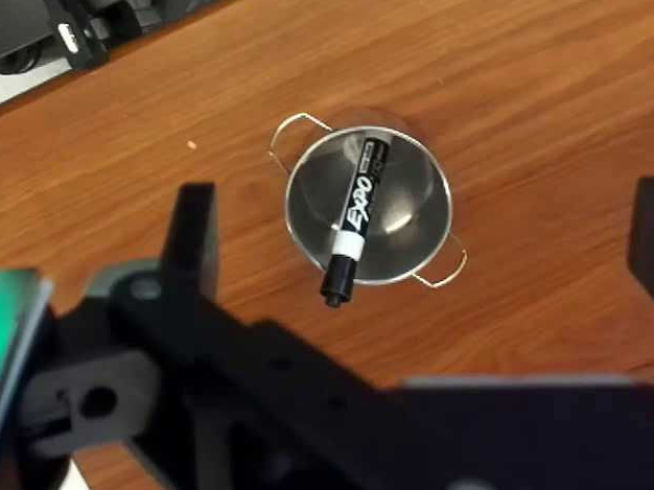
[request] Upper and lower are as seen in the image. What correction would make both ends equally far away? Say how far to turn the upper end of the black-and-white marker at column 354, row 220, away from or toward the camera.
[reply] turn it toward the camera by 15°
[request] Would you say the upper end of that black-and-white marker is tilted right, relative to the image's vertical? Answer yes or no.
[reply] yes
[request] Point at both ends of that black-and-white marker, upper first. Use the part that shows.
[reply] column 377, row 135 and column 330, row 306
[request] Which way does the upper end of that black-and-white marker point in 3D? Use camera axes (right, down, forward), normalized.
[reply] [0.27, -0.94, 0.21]
